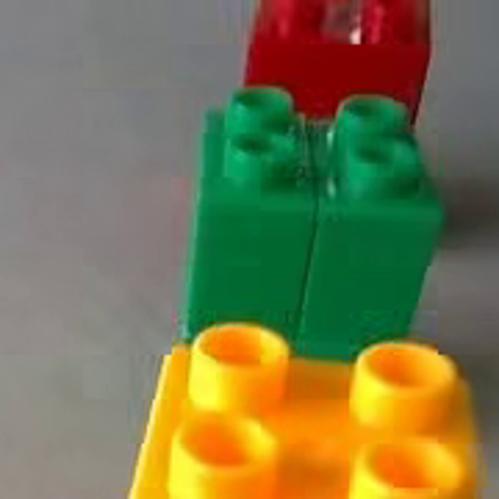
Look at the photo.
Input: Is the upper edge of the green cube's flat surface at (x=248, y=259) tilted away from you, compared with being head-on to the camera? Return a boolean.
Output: False
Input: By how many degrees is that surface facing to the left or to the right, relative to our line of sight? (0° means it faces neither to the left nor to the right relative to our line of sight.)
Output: 1 degree to the left.
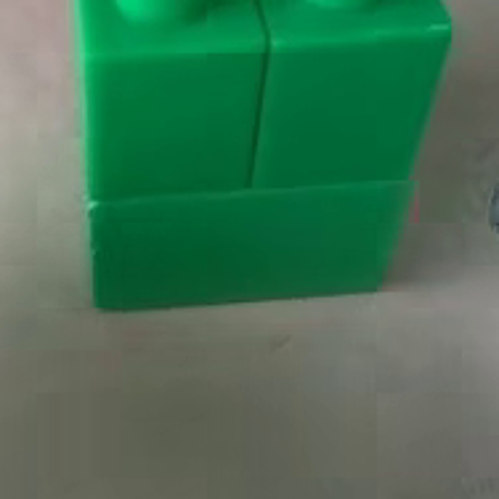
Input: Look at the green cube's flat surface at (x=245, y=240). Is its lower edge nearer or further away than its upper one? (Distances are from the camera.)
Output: Further away.
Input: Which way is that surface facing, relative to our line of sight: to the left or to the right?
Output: To the right.
